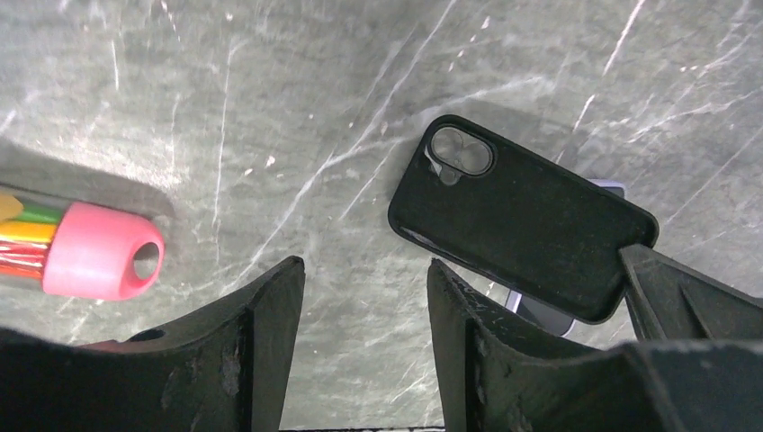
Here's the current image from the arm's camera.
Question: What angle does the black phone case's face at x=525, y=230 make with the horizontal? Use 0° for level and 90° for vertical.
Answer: 30 degrees

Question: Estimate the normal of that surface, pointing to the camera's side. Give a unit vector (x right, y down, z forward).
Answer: x=-0.08, y=0.13, z=-0.99

